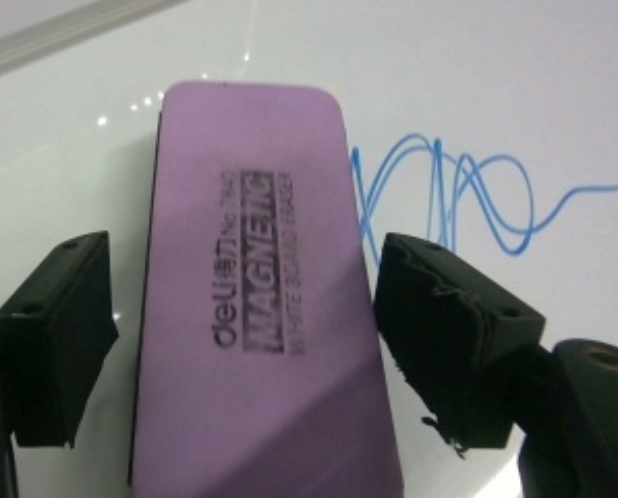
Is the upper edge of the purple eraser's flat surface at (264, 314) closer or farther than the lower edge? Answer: farther
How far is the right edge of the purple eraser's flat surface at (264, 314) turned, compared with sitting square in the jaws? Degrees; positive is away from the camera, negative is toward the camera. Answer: 4
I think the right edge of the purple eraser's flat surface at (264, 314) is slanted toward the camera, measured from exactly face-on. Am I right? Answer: no
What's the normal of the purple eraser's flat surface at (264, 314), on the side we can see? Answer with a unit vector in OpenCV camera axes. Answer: [0.27, -0.42, -0.86]
